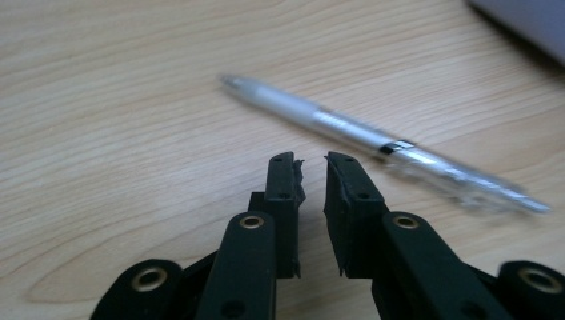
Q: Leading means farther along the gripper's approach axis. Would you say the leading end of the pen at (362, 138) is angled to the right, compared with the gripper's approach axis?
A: No.
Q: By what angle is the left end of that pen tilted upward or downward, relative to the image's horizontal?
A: Upward by 24 degrees.
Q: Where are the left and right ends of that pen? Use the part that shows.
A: (219, 76) and (543, 217)
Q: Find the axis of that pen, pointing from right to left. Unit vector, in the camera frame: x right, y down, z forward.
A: (-0.89, -0.42, 0.18)
